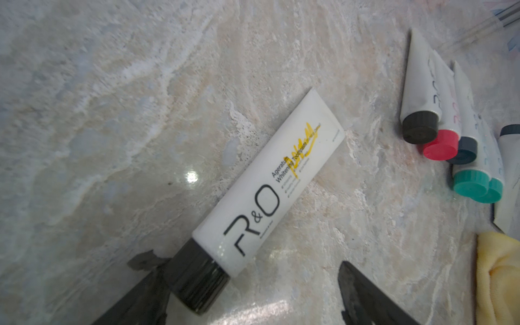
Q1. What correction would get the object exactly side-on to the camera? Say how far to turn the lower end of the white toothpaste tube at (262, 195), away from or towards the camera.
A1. Turn it away from the camera by 25 deg.

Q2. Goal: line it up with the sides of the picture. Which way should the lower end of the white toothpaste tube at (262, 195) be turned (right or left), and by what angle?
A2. Turn it right by 37 deg.

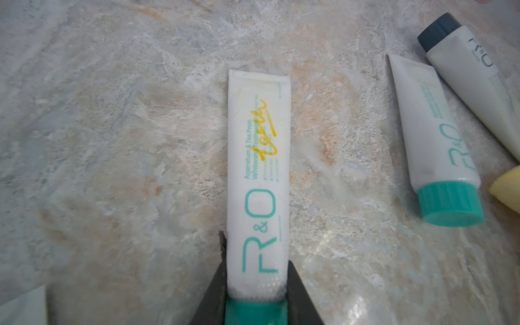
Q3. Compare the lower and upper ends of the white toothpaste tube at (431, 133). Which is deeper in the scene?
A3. Upper.

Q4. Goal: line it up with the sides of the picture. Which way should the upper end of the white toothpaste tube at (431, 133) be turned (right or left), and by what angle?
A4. Turn it right by 18 deg.

